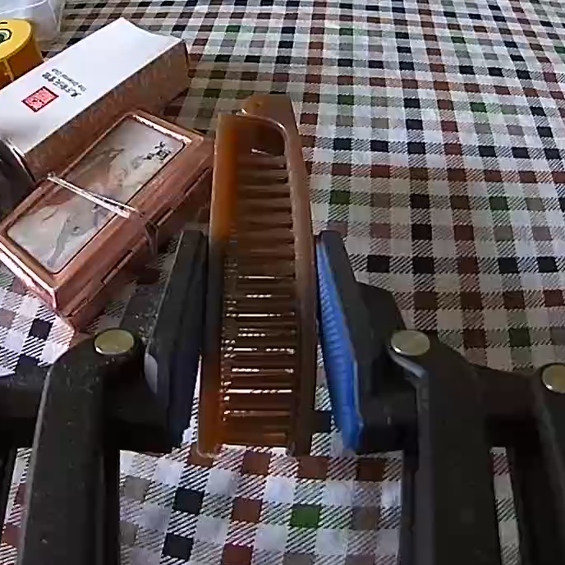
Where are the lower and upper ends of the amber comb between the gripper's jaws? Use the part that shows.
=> (261, 458) and (259, 94)
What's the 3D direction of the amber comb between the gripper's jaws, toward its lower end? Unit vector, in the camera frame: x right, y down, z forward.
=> (0.03, 0.94, -0.35)
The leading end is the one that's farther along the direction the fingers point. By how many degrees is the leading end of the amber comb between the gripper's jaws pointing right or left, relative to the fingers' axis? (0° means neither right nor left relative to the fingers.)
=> 0°
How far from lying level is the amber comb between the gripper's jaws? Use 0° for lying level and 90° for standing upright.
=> 9°
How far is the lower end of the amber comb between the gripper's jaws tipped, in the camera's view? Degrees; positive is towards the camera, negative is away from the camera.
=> 24
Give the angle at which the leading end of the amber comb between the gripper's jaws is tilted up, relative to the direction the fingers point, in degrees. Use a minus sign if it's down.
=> 36
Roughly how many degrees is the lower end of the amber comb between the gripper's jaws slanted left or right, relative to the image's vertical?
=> 0°
